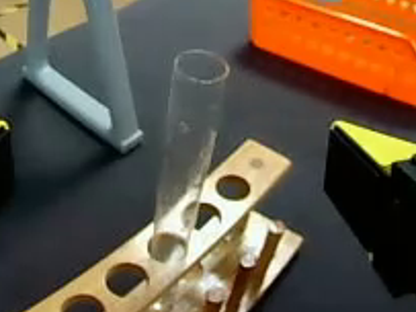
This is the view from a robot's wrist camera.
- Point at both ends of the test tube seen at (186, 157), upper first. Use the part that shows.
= (205, 50) and (165, 262)
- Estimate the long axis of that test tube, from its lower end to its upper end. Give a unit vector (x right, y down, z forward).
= x=0.15, y=-0.69, z=-0.71
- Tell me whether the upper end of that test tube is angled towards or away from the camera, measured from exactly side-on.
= towards
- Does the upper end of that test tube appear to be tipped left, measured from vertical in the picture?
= no
